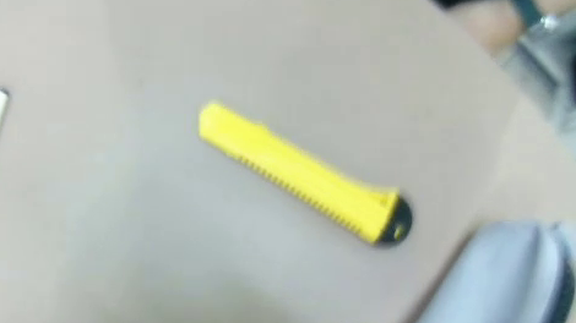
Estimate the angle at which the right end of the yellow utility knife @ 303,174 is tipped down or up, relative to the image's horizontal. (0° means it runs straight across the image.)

Down by 30 degrees.

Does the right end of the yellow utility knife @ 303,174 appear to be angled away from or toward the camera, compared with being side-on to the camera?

Away.

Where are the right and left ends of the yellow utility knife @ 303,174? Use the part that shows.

406,237 and 198,115

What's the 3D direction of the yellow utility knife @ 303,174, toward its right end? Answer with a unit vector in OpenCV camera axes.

x=0.84, y=0.48, z=0.24

